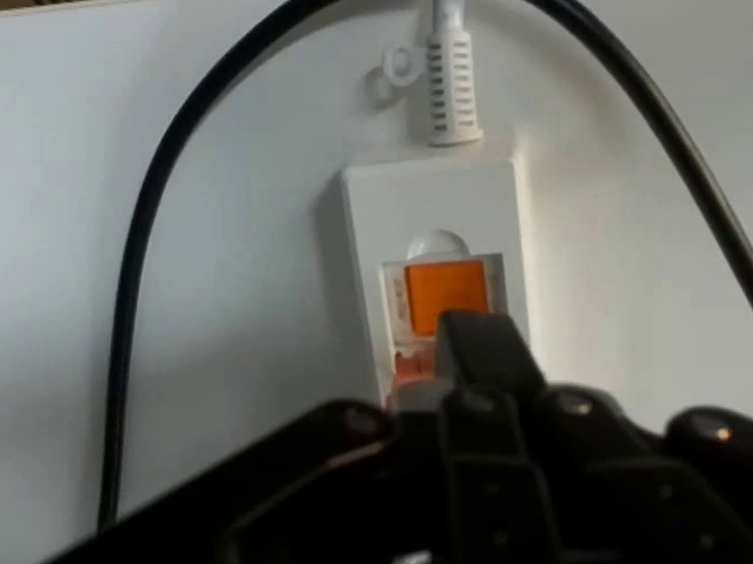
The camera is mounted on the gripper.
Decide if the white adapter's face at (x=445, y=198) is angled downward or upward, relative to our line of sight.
downward
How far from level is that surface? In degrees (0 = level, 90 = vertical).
1°
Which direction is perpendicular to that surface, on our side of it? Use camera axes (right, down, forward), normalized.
(-0.18, 0.30, -0.94)
